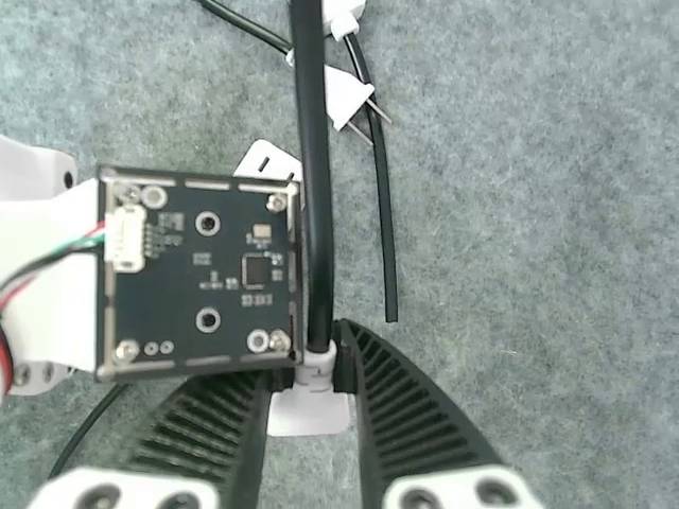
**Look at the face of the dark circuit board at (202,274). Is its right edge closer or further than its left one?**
further

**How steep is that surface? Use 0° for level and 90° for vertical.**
24°

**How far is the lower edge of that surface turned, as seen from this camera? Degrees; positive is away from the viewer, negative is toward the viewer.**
2

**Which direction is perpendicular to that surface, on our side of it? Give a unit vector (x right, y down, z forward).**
x=0.45, y=-0.01, z=-0.89

